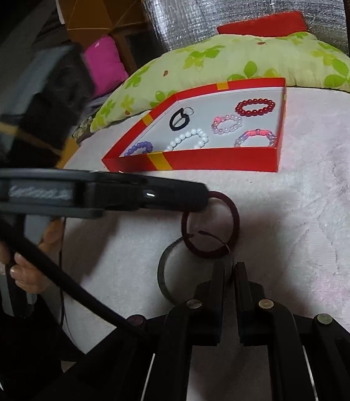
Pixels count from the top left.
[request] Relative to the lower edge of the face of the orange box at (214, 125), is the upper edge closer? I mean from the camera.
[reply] No
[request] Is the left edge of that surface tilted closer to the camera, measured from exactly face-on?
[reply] No
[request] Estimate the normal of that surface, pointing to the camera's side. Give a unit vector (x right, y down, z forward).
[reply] [-0.42, -0.62, -0.66]
